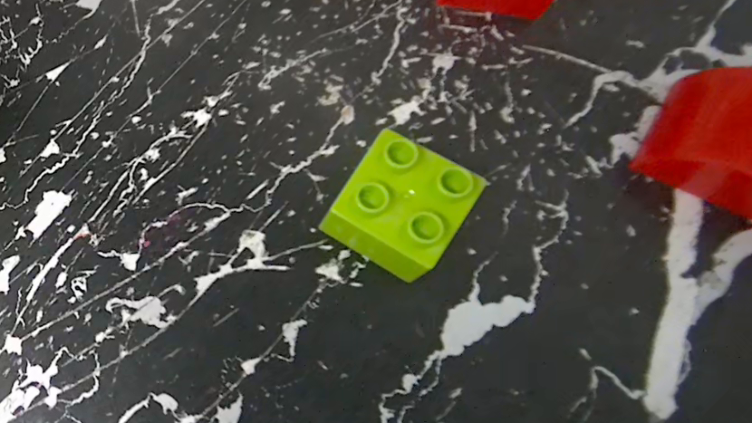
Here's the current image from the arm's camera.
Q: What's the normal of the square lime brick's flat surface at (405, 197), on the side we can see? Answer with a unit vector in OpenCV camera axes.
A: (0.23, -0.30, -0.92)
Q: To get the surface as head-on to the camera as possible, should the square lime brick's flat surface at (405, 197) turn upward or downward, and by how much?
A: Turn it down by 19 degrees.
